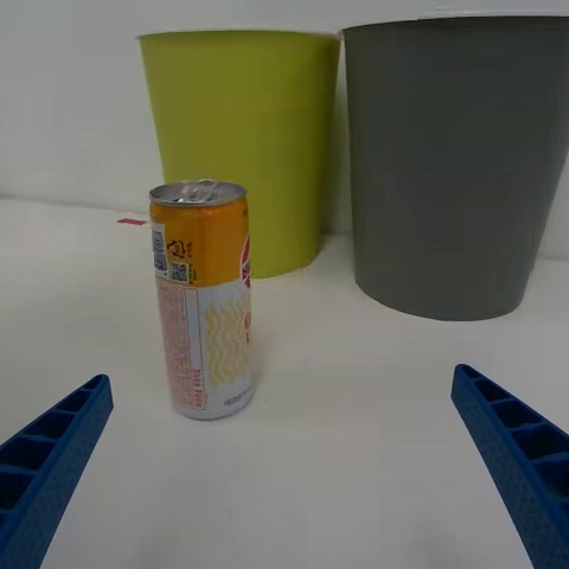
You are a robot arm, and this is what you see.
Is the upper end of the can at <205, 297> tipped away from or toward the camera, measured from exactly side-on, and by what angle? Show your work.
Ends: upper <199, 181>; lower <211, 419>
Axis, lower to upper (right, down, forward): [0.01, -0.92, -0.40]
Result: 27° toward
